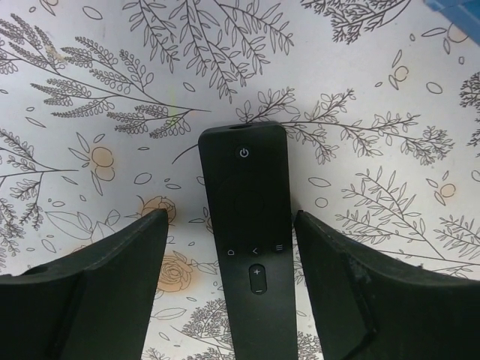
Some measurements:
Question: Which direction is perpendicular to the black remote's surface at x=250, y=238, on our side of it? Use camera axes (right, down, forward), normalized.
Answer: x=-0.01, y=0.38, z=-0.93

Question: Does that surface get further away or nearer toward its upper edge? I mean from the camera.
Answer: Nearer.

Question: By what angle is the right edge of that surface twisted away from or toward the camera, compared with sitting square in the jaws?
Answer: 1 degree toward.

